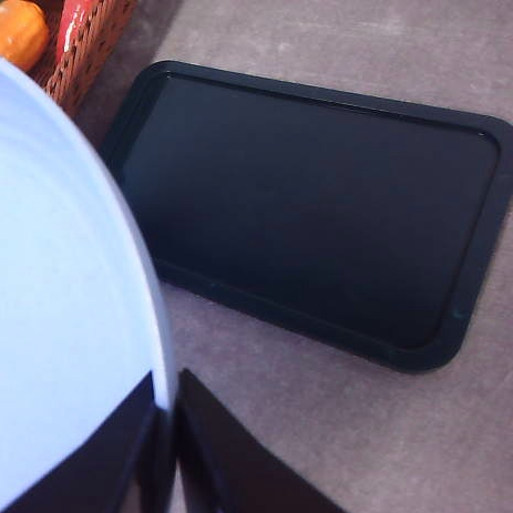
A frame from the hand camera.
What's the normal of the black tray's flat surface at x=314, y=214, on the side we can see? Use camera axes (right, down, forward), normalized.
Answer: x=-0.15, y=-0.35, z=-0.92
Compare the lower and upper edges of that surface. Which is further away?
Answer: the upper edge
